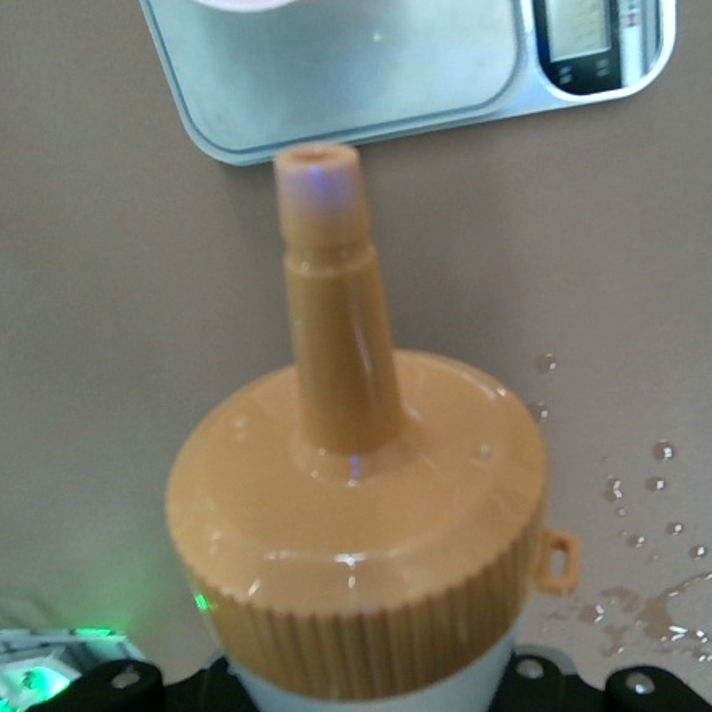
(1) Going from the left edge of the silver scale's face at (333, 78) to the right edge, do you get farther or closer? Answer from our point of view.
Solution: Closer
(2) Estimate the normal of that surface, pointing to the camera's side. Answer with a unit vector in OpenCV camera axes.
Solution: (-0.26, 0.47, -0.84)
